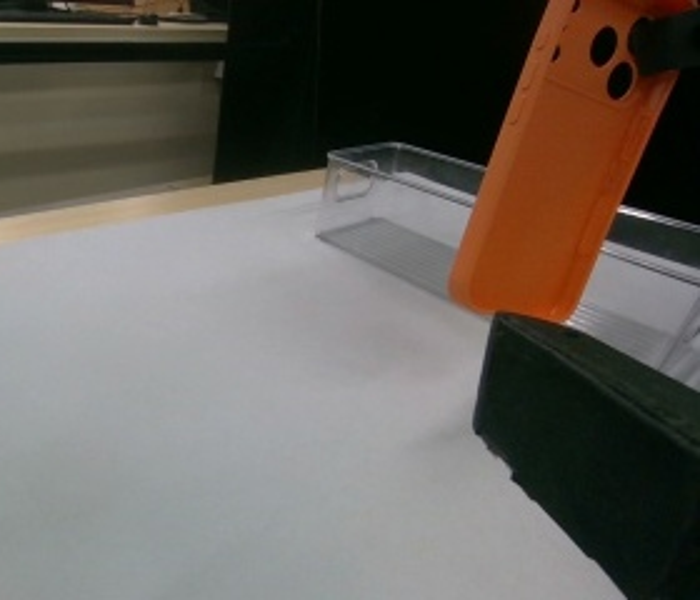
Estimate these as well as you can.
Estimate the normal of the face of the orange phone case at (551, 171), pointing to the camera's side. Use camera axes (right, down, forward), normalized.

[0.51, 0.32, -0.80]

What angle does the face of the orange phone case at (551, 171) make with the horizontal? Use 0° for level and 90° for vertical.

78 degrees

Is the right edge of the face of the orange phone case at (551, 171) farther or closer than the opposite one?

Farther

